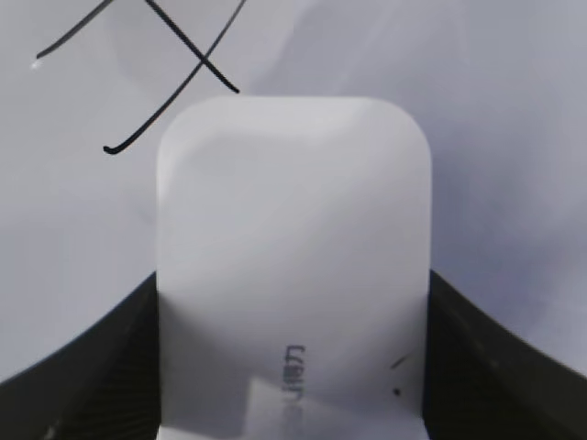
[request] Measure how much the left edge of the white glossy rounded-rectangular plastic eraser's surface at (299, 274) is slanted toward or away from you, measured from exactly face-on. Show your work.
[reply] Normal (right, down, forward): x=-0.01, y=0.08, z=-1.00
Result: 0 deg
